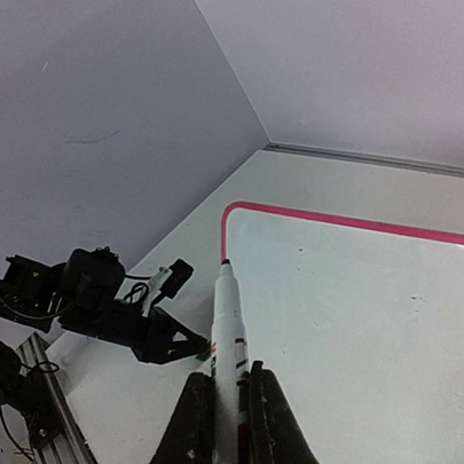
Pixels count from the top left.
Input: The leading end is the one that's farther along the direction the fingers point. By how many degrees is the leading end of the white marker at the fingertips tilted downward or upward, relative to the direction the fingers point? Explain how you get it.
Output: Ends: upper x=226, y=260; lower x=233, y=463
Axis, lower to upper (right, down, forward): (-0.03, -0.47, 0.88)
Fingers: (-0.01, -0.54, 0.84)
Result: down by 4 deg
